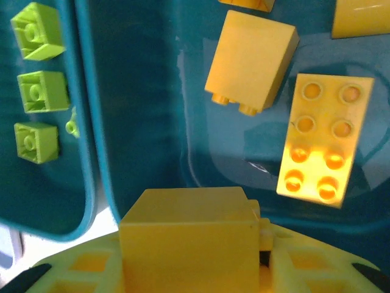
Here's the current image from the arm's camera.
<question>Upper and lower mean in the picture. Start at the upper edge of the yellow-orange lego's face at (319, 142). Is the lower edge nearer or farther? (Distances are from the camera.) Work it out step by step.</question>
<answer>Normal (right, down, forward): x=-0.44, y=0.20, z=-0.88
Result: farther</answer>
